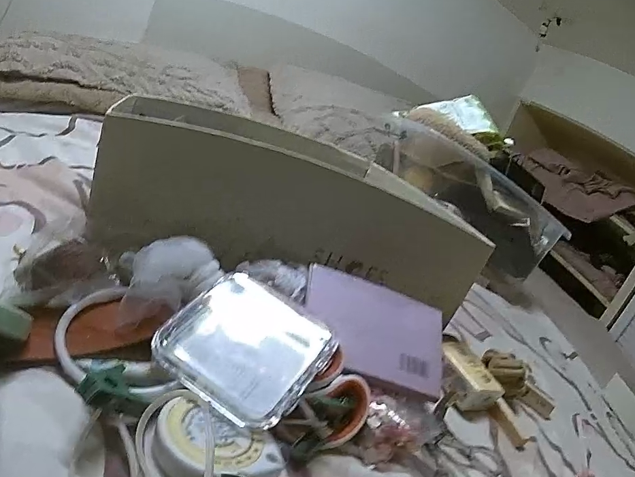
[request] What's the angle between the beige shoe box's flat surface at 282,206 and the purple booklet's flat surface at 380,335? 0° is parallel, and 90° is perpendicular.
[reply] 60 deg
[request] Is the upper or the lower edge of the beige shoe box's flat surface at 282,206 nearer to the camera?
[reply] the upper edge
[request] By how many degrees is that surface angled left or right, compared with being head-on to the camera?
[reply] 15 deg right
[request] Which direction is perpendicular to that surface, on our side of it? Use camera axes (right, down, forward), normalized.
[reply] (0.31, 0.37, -0.87)
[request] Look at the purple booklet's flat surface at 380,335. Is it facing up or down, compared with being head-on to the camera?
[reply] up
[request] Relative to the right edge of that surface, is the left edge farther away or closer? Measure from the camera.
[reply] closer
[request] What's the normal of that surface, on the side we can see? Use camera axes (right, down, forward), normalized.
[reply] (0.31, -0.62, -0.72)
